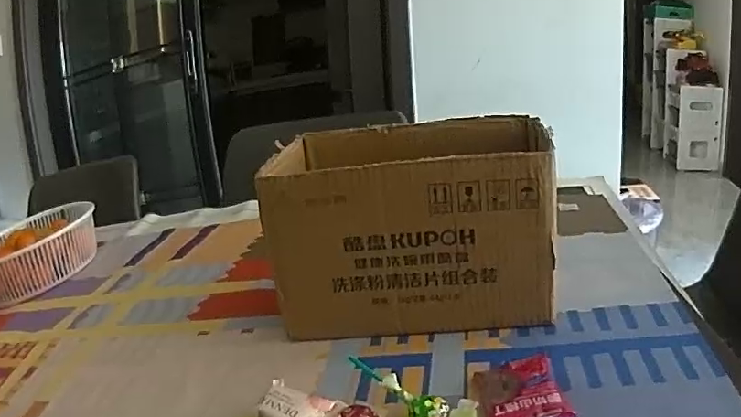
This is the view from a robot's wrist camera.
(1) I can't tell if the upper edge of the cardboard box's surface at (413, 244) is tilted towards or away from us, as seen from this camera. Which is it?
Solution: Towards us.
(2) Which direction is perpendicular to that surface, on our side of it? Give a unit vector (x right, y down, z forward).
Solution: [-0.17, 0.36, -0.92]
